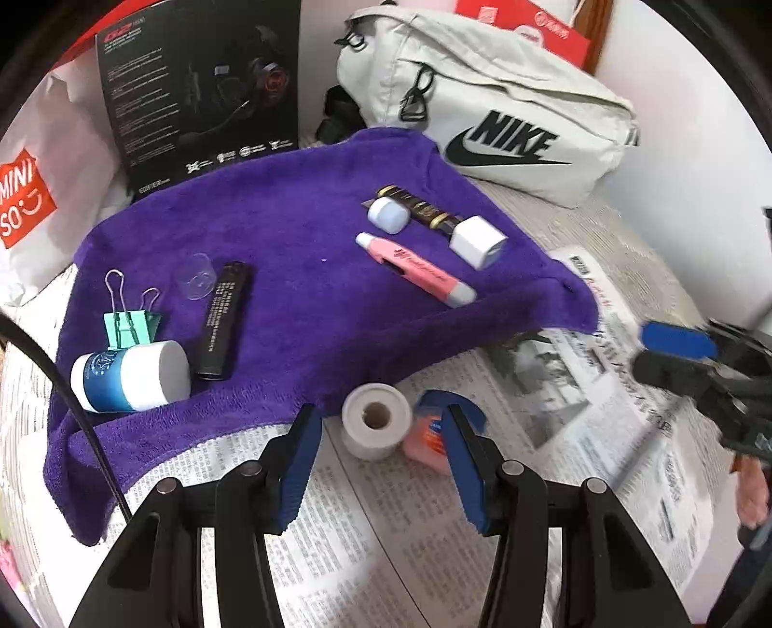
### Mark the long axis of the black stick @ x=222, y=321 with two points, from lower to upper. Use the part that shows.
x=210, y=381 and x=237, y=261

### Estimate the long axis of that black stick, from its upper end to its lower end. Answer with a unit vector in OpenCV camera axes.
(0.09, 0.82, -0.56)

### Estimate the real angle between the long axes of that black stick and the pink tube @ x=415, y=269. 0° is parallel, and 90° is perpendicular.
48 degrees.

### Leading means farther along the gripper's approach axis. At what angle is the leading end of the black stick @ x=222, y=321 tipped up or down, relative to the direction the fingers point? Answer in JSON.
{"direction": "up", "degrees": 44}

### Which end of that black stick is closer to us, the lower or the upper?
Lower.

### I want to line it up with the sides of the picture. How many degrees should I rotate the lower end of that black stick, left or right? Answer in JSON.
{"turn": "right", "degrees": 13}

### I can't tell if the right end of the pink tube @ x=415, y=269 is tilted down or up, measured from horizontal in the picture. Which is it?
Down.

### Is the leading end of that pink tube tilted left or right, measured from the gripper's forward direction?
Left.

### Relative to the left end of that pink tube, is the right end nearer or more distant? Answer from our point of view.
Nearer.

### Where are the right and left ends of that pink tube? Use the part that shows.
x=472, y=304 and x=358, y=235

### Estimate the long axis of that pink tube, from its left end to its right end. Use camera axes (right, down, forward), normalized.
(0.80, 0.54, -0.26)

